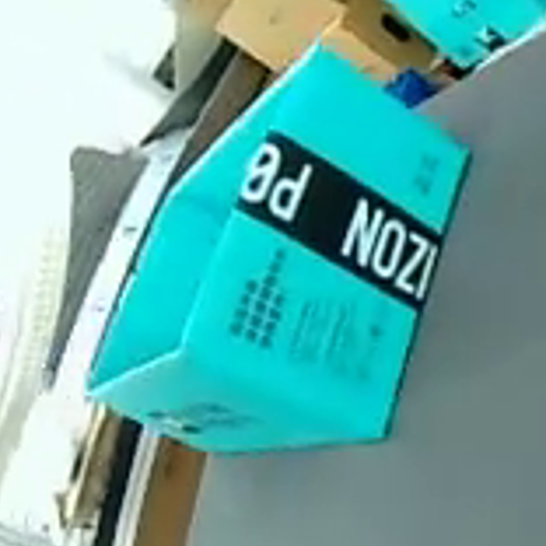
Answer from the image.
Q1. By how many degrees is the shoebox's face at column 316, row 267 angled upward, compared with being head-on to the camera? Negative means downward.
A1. 13

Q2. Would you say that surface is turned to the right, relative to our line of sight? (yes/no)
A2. yes

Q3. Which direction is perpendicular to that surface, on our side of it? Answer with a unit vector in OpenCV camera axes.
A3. [0.41, -0.20, -0.89]

